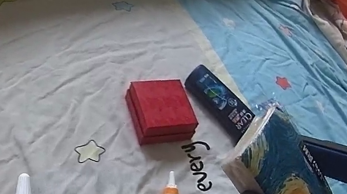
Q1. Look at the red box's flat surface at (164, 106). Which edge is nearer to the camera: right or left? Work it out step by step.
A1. Normal (right, down, forward): (0.32, -0.59, -0.75)
Result: left

